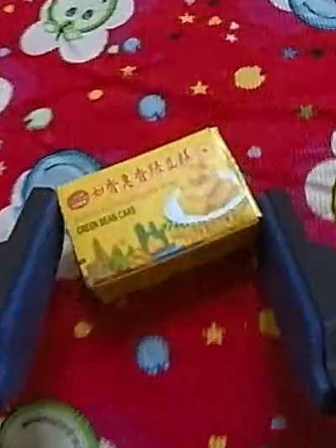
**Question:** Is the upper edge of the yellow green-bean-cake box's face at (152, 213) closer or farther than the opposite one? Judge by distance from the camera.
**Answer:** farther

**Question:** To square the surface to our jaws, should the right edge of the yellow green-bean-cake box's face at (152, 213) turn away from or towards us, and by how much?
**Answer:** turn it 11° away from us

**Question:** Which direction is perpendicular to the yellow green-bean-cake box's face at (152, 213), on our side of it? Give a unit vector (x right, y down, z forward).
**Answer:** [-0.16, -0.31, -0.94]

